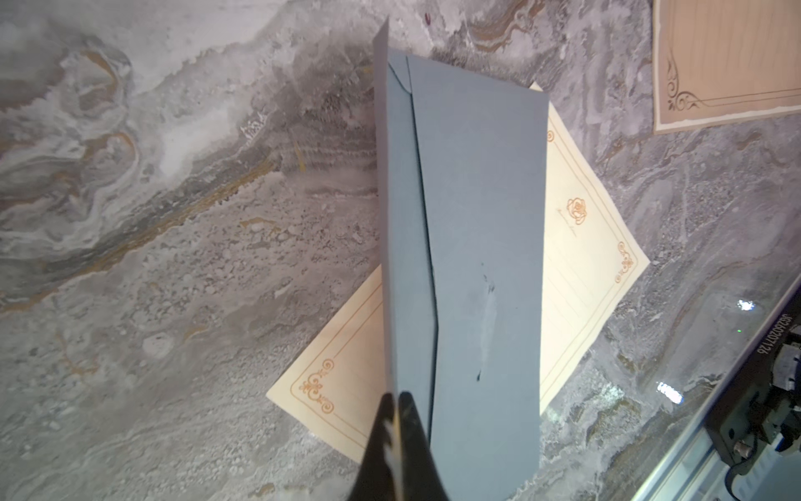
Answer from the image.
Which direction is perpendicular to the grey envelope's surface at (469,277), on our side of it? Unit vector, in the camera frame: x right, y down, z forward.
(0.40, 0.10, -0.91)

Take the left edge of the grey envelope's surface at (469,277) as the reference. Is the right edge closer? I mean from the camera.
No.

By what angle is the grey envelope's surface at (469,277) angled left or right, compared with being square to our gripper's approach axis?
Right by 24°.

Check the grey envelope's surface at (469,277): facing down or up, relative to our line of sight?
Down.

